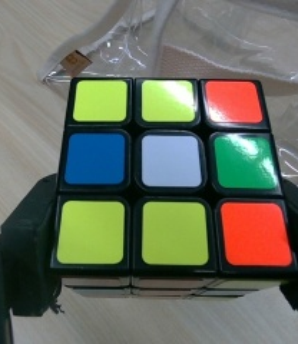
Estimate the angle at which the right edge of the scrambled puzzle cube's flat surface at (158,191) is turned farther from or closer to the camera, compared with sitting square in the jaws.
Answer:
0 deg.
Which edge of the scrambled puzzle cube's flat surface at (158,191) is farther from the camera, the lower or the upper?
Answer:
The upper edge.
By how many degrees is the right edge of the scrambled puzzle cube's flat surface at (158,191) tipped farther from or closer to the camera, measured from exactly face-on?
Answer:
Farther from the camera by 5 deg.
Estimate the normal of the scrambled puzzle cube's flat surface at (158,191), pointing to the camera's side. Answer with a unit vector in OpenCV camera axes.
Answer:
(0.05, -0.47, -0.88)
